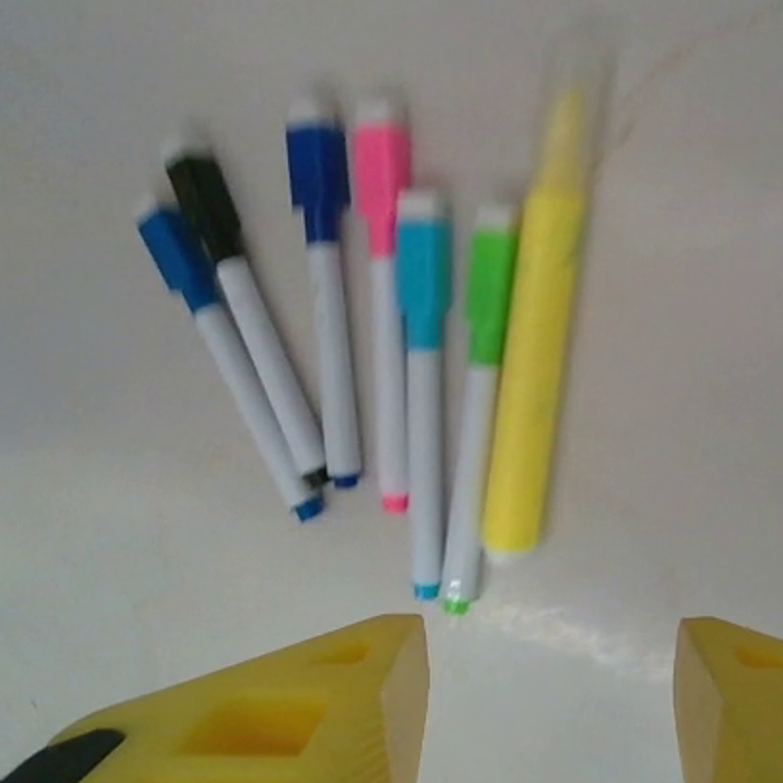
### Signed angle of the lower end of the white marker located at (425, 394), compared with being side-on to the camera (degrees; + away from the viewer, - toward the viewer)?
12

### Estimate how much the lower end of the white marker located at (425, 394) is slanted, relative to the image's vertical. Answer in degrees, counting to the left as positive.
-1

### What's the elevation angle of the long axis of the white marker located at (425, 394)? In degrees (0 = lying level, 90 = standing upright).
2°

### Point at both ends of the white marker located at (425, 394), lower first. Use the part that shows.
(429, 599) and (423, 190)

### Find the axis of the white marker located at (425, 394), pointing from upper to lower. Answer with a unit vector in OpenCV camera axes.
(0.02, 0.98, 0.18)

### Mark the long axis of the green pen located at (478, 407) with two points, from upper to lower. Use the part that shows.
(500, 203) and (456, 614)

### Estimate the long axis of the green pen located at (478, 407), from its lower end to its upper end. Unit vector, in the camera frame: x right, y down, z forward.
(0.07, -0.96, -0.27)

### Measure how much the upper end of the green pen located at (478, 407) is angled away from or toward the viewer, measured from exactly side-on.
17° toward

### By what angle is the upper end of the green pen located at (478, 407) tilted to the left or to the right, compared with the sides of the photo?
6° right

